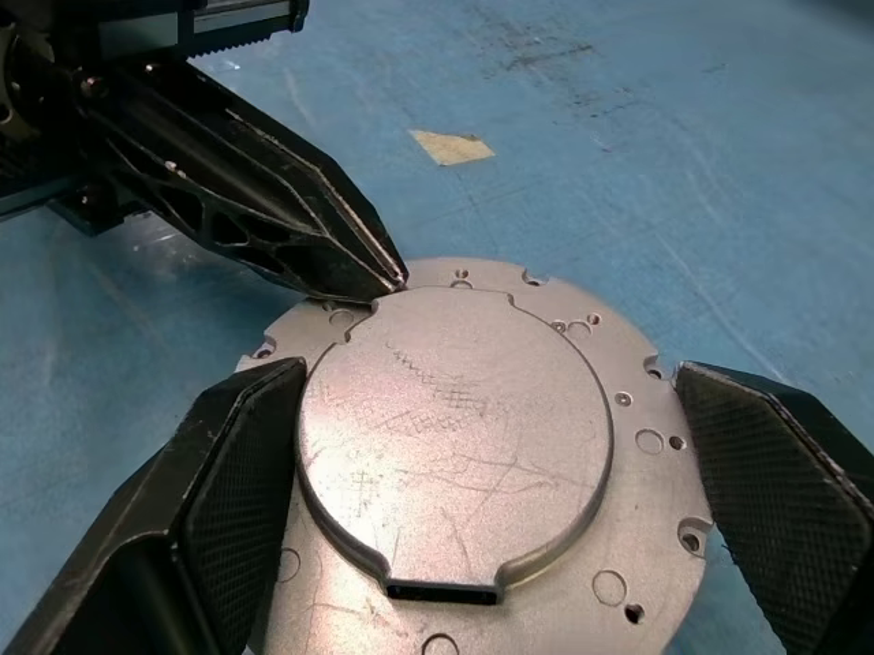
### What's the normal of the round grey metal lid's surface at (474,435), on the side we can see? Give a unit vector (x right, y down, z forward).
(0.01, -0.67, -0.74)

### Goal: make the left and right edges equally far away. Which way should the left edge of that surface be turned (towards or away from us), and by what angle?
Turn it 4 degrees away from us

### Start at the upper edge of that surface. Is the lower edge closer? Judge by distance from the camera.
Yes

